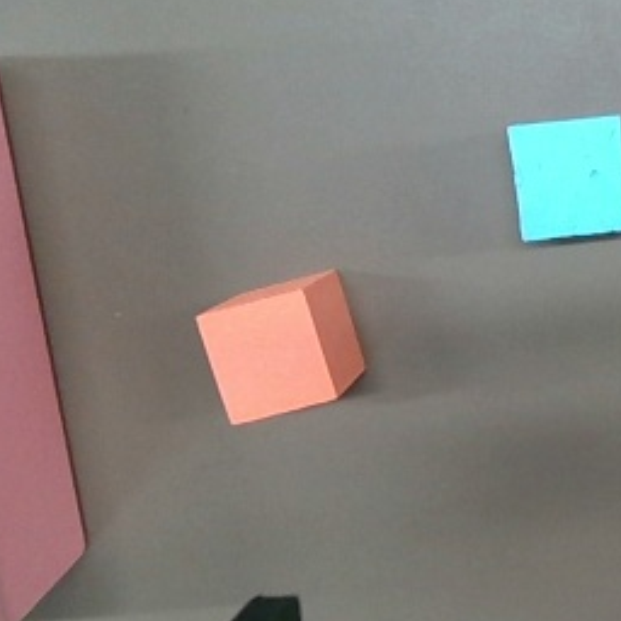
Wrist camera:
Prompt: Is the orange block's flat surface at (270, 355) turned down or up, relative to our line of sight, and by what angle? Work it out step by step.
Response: Normal (right, down, forward): (-0.25, 0.21, -0.94)
Result: down by 15°

